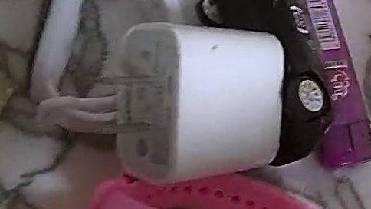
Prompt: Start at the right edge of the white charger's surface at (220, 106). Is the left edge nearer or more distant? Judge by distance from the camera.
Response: nearer

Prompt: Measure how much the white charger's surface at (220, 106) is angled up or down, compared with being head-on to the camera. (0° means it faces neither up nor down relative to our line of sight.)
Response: 7° down

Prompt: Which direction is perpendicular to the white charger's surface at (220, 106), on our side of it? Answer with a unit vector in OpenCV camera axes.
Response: x=0.62, y=0.08, z=-0.78

